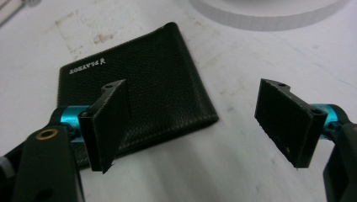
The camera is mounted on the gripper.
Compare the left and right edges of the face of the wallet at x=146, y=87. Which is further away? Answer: Left
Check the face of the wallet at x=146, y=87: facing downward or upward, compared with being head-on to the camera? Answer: Up
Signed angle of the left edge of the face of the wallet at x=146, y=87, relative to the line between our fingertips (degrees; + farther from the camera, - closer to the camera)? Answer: 10
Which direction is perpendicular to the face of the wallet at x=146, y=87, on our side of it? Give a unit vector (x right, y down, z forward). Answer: x=-0.17, y=-0.44, z=-0.88
